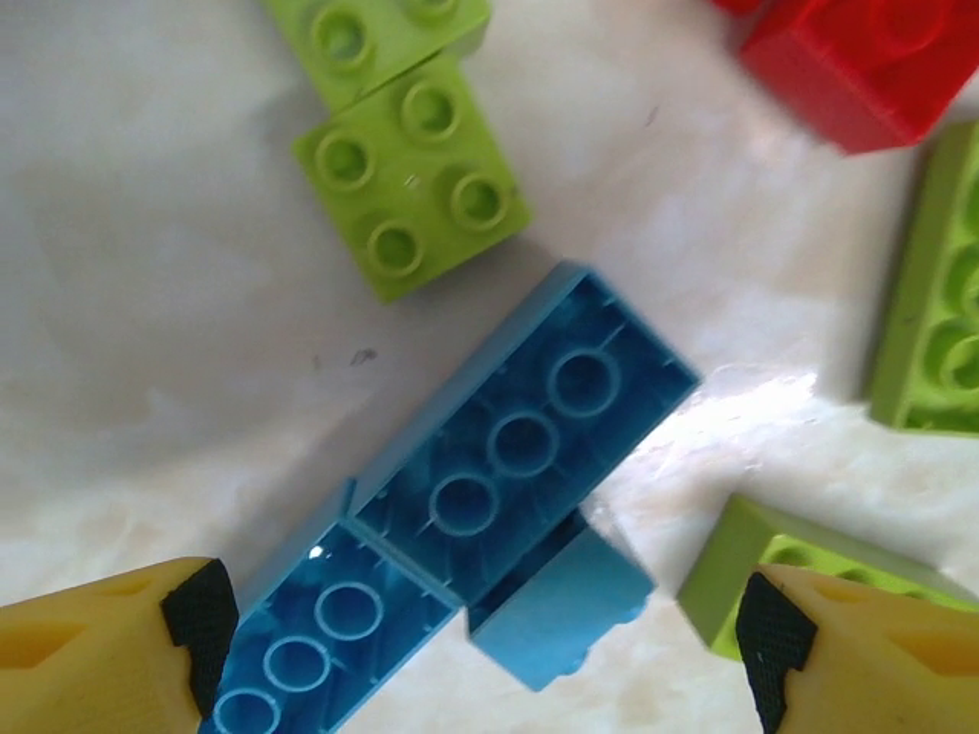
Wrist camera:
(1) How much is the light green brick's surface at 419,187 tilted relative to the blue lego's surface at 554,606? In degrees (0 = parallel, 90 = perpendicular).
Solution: 6°
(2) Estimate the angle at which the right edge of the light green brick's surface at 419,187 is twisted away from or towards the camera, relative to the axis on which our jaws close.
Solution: 6° away from the camera
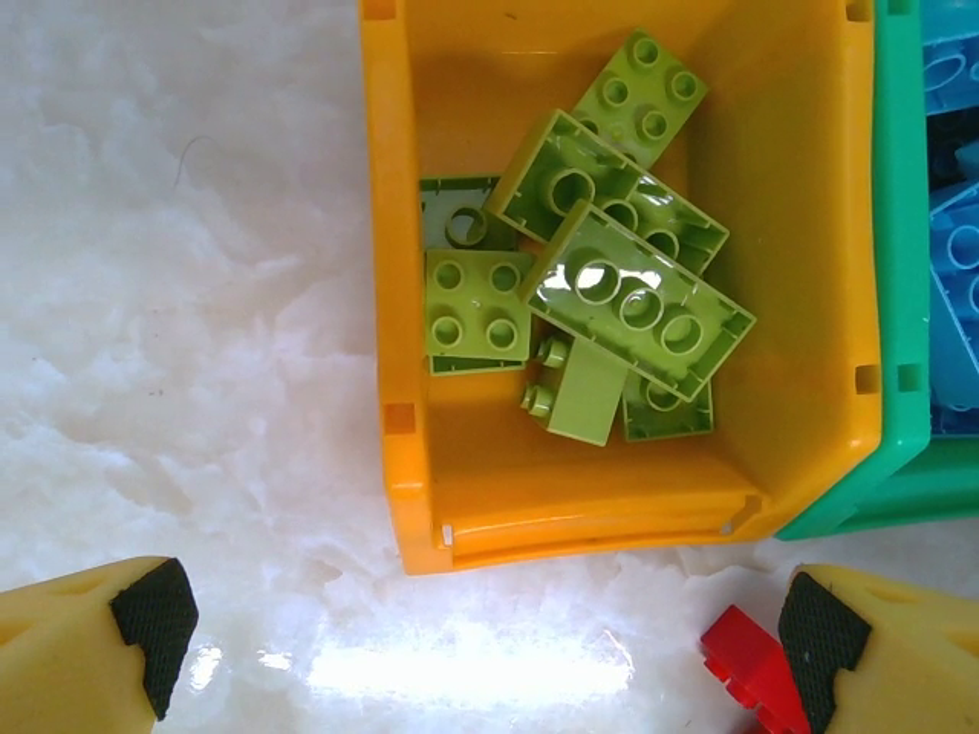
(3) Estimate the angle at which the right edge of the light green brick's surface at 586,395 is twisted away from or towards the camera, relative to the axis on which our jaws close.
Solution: 4° away from the camera
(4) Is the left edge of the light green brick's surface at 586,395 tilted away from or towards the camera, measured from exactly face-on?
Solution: towards the camera
